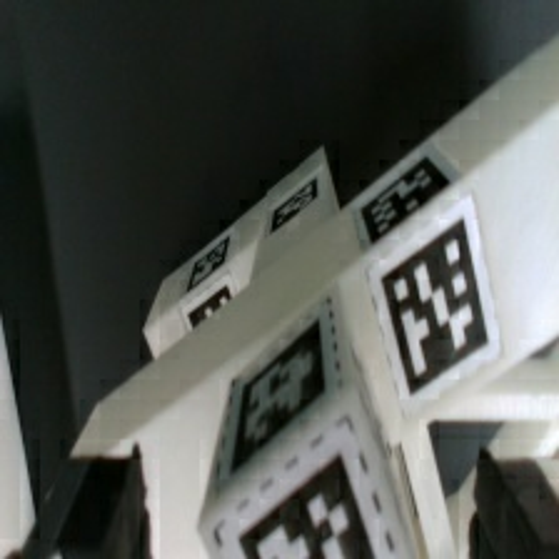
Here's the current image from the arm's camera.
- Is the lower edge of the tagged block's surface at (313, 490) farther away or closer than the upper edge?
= Farther away
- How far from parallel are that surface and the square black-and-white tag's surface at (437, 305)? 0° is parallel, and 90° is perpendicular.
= 2 degrees
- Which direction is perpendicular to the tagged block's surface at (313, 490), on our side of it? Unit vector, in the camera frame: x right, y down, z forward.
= (-0.07, 0.30, -0.95)
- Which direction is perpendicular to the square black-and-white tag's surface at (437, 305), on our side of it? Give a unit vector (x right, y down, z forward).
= (-0.06, 0.33, -0.94)
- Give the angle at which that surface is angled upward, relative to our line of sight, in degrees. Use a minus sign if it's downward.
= -22
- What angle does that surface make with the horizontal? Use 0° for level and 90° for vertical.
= 1 degree
